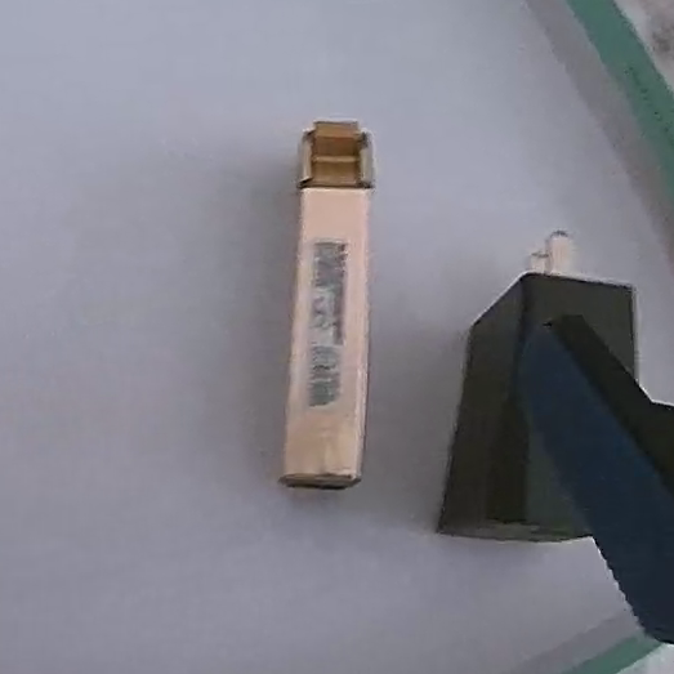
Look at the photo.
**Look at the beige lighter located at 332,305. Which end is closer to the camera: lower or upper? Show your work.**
Ends: upper 337,120; lower 321,488
Axis, lower to upper (right, down, forward): x=0.03, y=-0.97, z=0.25
Result: lower

